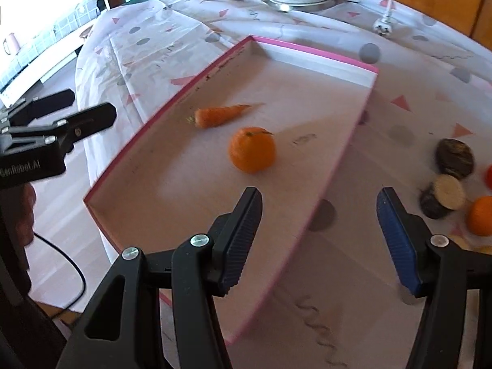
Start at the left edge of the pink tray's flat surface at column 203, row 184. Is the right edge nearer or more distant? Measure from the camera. nearer
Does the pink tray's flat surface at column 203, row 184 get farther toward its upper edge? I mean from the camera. yes
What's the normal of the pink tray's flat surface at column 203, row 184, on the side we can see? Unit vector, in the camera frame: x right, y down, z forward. x=-0.20, y=-0.46, z=-0.86
